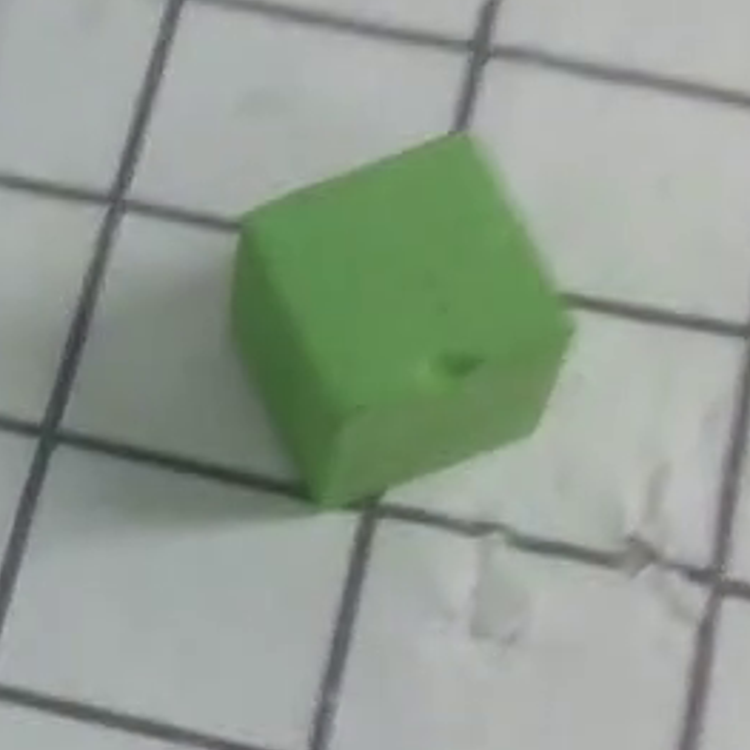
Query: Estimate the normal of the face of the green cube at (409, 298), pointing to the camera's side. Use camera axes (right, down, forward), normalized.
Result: (0.08, -0.40, -0.91)
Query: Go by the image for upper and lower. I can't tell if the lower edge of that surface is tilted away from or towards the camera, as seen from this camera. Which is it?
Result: towards the camera
